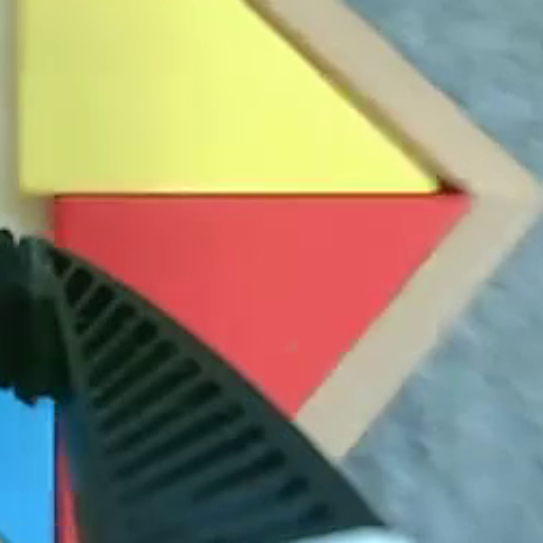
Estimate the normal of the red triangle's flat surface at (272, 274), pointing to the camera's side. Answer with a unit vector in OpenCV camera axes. [0.29, -0.04, -0.96]
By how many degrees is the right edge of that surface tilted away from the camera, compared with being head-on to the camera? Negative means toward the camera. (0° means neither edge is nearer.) 17
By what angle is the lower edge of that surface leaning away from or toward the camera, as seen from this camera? Toward by 2 degrees.
